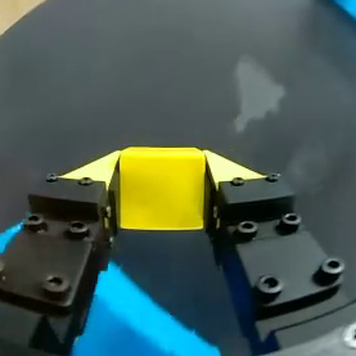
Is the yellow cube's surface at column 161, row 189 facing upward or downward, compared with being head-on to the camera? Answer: downward
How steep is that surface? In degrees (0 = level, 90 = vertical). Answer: 13 degrees
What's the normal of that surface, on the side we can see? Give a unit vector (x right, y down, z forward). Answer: x=0.03, y=0.24, z=-0.97
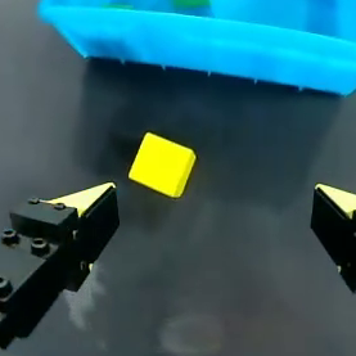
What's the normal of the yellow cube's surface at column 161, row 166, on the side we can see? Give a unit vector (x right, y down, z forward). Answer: x=-0.15, y=-0.06, z=-0.99
